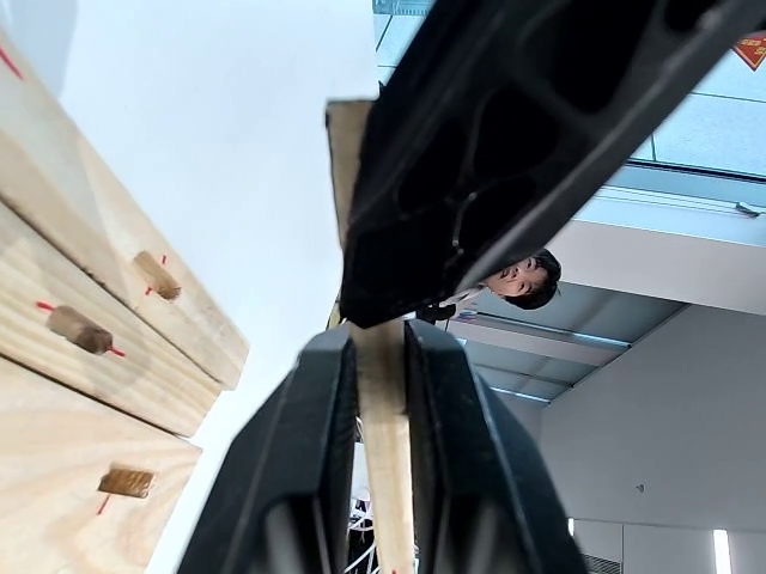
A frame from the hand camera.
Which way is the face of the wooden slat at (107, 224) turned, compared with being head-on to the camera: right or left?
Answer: Right
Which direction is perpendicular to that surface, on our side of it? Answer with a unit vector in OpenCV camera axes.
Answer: x=0.98, y=0.13, z=-0.16
